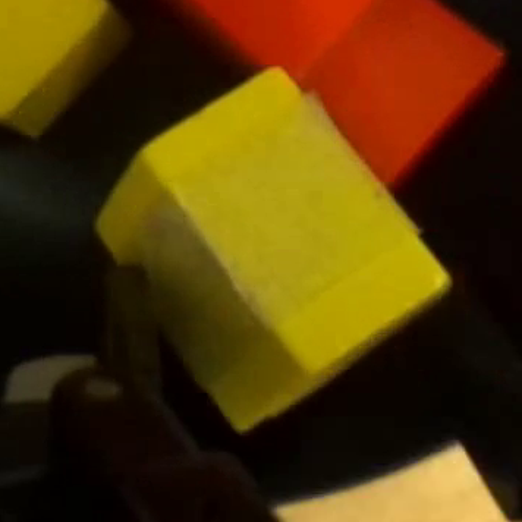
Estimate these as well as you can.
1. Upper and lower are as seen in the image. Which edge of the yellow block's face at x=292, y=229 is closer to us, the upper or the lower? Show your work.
Normal (right, down, forward): (0.19, -0.36, -0.91)
Result: lower
